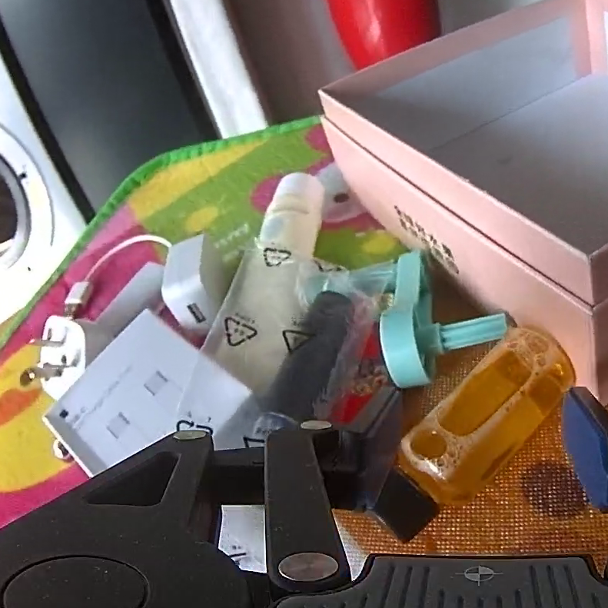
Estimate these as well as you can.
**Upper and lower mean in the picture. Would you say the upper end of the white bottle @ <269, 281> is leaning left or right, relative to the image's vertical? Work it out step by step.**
Ends: upper <310, 175>; lower <233, 388>
Result: Right

